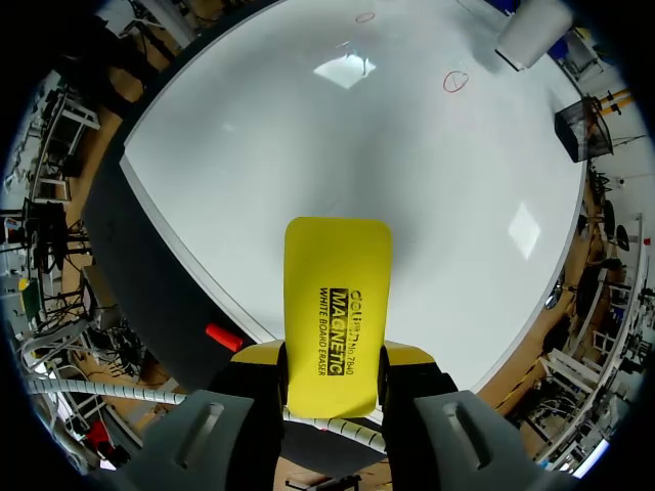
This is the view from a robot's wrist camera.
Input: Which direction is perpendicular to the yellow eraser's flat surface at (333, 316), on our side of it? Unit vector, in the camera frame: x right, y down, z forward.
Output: [0.00, -0.06, -1.00]
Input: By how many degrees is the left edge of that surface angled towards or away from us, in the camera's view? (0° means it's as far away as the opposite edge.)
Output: towards by 2°
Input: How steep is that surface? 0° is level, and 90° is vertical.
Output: 6°
